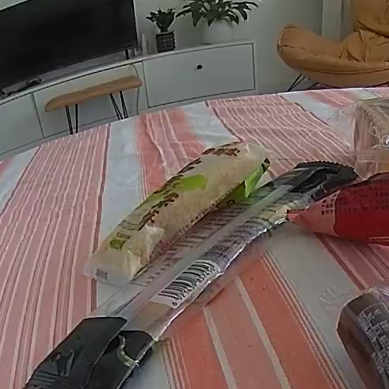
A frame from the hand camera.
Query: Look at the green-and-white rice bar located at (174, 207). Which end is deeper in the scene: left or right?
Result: Right.
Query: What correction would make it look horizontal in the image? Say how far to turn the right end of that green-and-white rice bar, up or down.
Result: Turn it 39° down.
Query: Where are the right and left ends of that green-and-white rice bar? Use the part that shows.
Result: (259, 145) and (95, 277)
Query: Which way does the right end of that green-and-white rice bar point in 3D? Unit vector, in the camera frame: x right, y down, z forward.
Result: (0.73, -0.59, 0.35)
